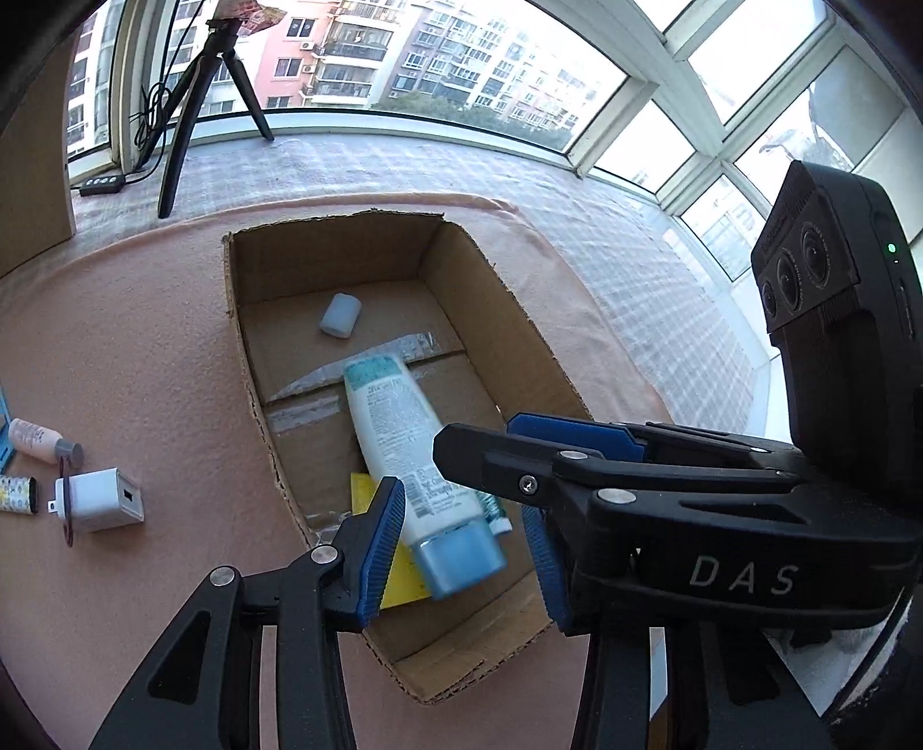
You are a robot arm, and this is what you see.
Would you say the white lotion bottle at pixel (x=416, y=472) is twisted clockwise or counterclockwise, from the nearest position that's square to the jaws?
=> Counterclockwise.
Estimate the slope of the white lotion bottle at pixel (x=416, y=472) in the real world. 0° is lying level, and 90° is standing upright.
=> 7 degrees.
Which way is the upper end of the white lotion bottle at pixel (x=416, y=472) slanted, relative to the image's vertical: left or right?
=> Left.
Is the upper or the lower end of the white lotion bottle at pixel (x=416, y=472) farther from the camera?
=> Upper.
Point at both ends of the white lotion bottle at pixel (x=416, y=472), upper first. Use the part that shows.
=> (x=364, y=357) and (x=473, y=583)
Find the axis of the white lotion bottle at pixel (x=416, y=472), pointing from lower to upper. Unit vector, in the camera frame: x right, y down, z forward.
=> [-0.46, -0.78, 0.43]
